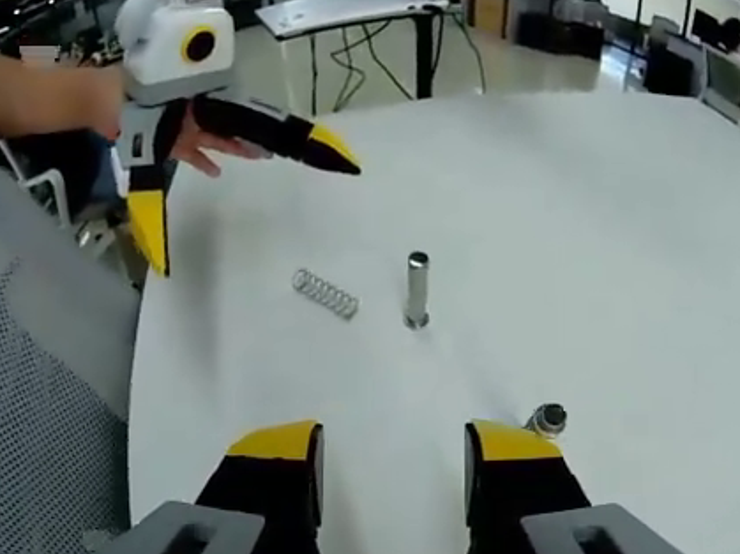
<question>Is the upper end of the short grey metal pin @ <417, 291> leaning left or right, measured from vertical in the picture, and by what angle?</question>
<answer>right by 2 degrees</answer>
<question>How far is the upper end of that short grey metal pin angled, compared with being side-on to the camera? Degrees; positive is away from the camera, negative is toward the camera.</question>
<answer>-51</answer>
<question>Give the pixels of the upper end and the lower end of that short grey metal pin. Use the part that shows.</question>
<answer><419, 252> and <415, 329></answer>
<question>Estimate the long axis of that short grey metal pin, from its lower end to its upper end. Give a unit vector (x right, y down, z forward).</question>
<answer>x=-0.07, y=-0.67, z=-0.74</answer>
